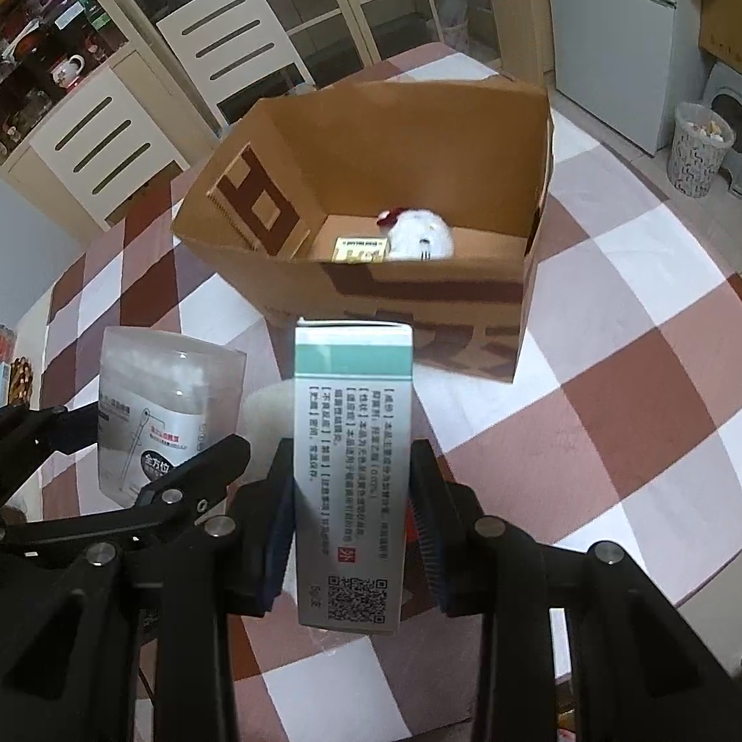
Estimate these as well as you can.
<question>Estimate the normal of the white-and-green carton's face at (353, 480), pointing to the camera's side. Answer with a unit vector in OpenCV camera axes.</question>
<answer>[-0.06, 0.02, -1.00]</answer>
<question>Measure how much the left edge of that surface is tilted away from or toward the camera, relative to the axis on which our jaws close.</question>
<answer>6 degrees away</answer>
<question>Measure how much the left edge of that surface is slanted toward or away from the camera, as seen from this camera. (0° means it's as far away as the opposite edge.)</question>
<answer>6 degrees away</answer>
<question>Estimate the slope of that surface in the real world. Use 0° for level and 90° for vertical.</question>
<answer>25 degrees</answer>
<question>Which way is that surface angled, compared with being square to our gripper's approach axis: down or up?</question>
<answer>Up</answer>
